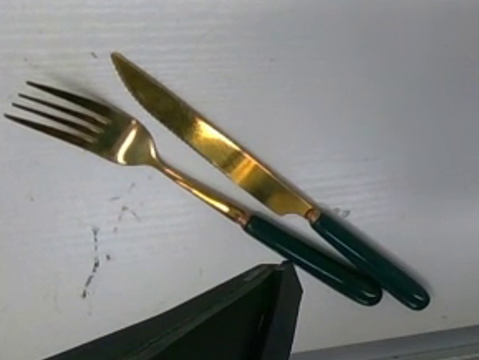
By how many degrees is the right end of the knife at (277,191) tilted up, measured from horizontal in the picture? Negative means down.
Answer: -36
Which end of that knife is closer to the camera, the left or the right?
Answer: the left end
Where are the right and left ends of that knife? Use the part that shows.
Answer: (429,302) and (104,64)
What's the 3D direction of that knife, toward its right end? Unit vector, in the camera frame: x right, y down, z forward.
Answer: x=0.79, y=0.60, z=0.11
